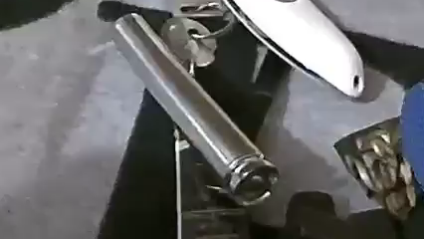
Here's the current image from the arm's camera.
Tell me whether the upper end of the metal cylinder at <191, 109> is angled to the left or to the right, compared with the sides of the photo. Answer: left
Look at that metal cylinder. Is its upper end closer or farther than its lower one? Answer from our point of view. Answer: farther
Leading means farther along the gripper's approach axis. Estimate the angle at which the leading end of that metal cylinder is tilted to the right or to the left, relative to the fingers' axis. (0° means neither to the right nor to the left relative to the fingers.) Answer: 22 degrees left
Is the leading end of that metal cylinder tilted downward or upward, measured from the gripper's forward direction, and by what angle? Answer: 4 degrees up
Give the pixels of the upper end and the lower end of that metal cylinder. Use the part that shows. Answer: <119, 19> and <265, 198>
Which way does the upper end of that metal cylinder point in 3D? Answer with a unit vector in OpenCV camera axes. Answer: [-0.47, -0.56, 0.68]
